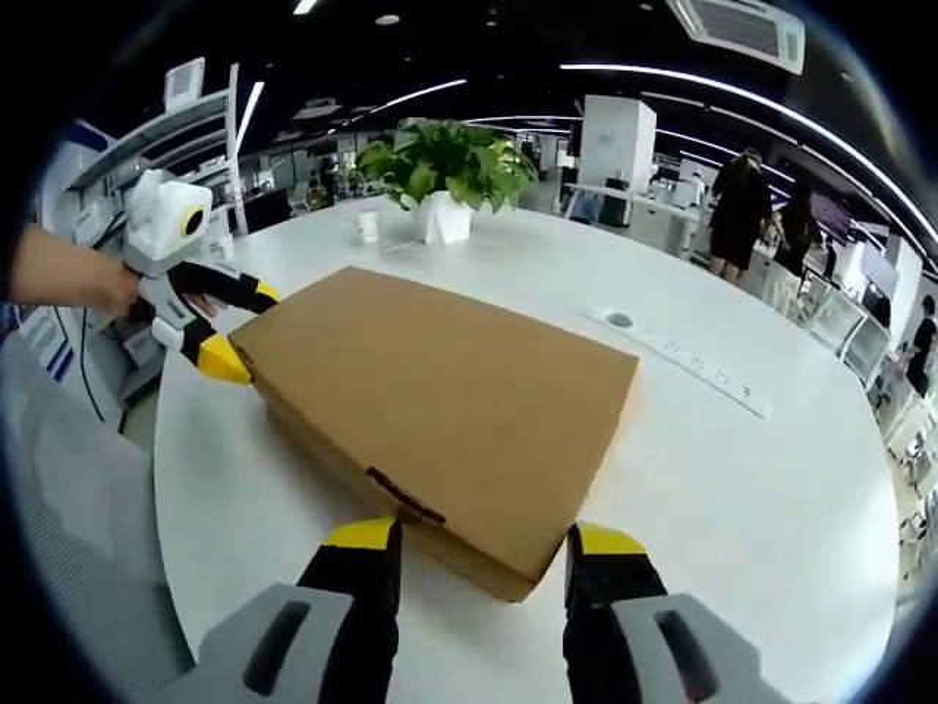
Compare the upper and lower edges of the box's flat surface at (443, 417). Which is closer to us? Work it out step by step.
Normal (right, down, forward): [-0.06, -0.80, -0.60]
Result: Lower.
